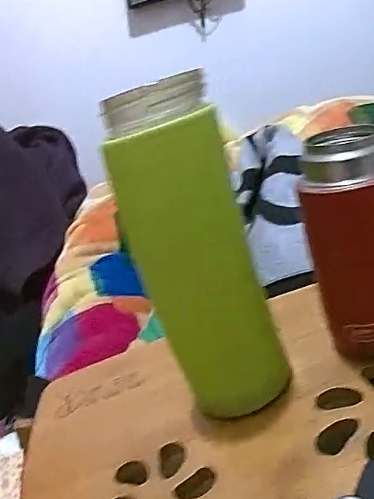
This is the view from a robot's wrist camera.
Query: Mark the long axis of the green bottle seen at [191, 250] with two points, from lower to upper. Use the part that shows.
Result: [253, 412] and [153, 83]
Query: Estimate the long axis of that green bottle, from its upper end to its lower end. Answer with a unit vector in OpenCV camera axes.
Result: [0.31, 0.89, 0.33]
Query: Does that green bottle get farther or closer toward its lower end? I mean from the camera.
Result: farther
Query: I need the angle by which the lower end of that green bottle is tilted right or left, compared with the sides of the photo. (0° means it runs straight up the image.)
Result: right by 17°
